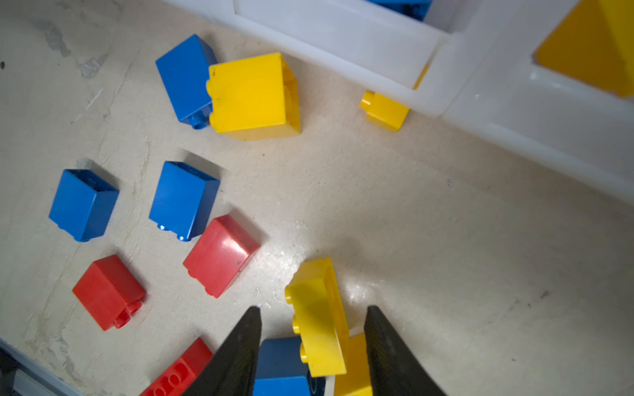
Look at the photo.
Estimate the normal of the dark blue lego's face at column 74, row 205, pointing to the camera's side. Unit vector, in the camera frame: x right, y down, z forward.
x=-0.16, y=0.10, z=-0.98
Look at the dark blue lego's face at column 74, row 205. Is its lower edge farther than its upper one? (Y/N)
Y
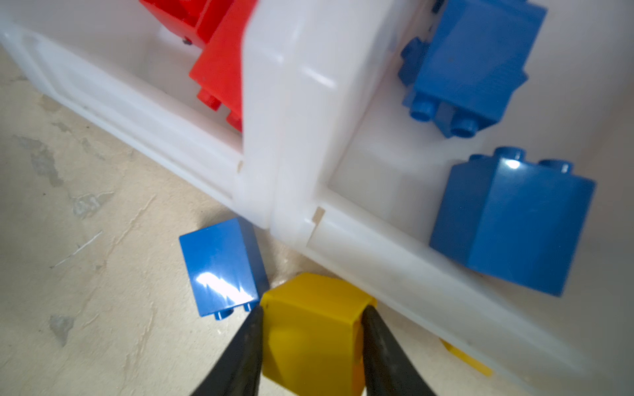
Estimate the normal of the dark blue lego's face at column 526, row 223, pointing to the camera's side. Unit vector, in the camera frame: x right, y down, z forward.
x=-0.09, y=0.01, z=-1.00
